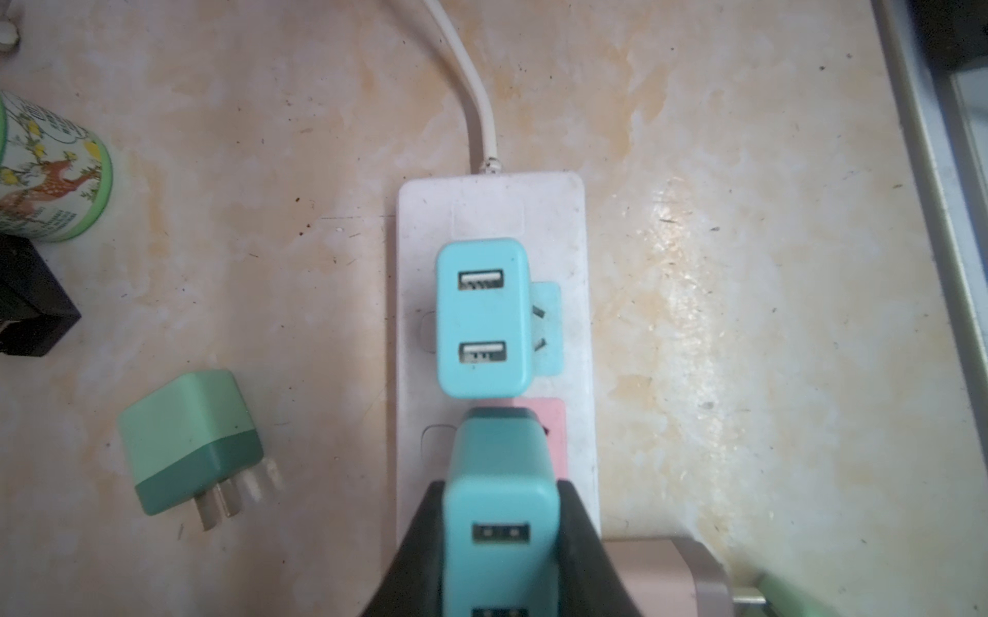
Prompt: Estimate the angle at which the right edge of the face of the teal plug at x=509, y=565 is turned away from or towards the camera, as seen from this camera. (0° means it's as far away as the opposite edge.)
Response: 0 deg

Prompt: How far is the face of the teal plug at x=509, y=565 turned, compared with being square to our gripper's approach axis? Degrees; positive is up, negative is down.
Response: 27

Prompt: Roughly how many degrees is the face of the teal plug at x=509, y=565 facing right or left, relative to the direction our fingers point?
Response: 2 deg left

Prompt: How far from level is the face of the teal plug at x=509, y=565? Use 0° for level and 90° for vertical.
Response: 6 deg

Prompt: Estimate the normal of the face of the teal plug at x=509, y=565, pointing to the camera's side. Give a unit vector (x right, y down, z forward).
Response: [-0.04, 0.00, -1.00]

